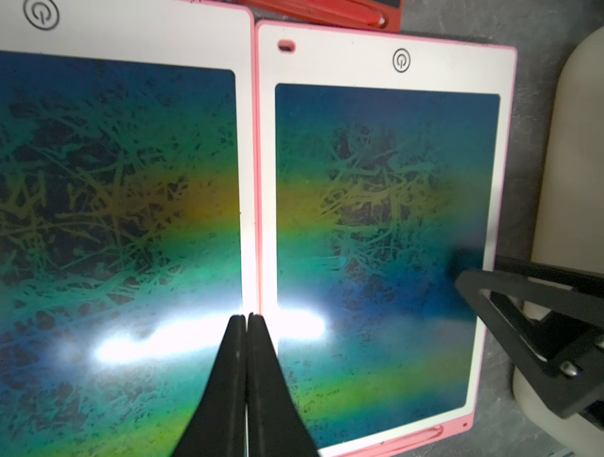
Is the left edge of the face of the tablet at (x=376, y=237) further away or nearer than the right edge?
nearer
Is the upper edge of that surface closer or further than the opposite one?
closer
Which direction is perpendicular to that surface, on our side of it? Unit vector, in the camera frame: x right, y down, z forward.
(0.48, 0.14, -0.87)
